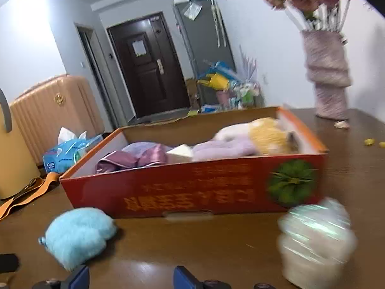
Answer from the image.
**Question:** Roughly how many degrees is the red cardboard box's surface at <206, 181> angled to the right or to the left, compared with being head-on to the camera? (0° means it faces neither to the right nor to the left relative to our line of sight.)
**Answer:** 4 degrees left.

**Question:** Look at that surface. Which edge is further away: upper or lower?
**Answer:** Lower.

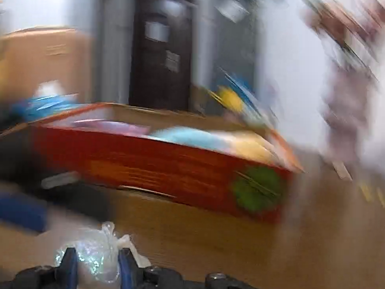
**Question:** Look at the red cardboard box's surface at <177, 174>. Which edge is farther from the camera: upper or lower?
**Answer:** Lower.

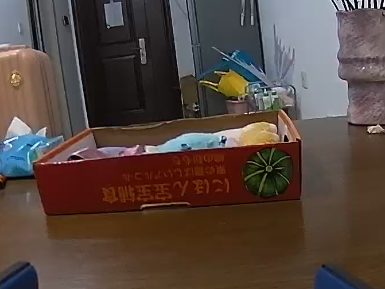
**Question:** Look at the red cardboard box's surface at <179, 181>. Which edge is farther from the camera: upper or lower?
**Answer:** Lower.

